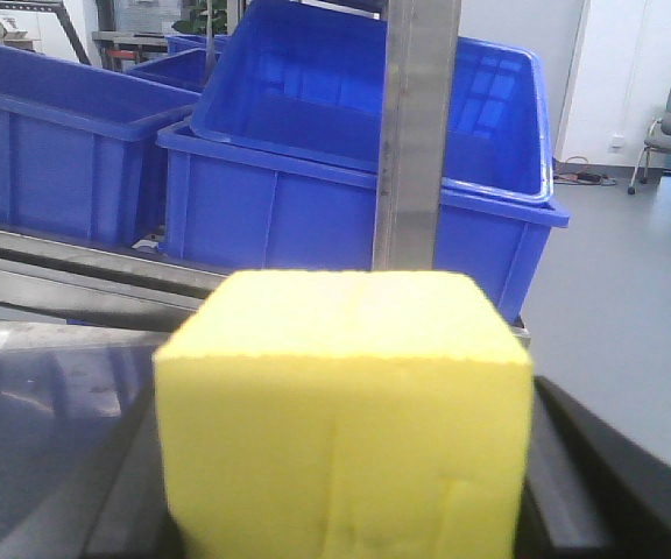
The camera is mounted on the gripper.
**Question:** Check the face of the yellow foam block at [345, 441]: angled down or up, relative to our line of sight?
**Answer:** down

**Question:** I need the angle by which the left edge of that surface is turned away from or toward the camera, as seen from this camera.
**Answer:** away by 1°

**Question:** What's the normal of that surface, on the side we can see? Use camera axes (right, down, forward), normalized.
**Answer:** [-0.03, 0.37, -0.93]

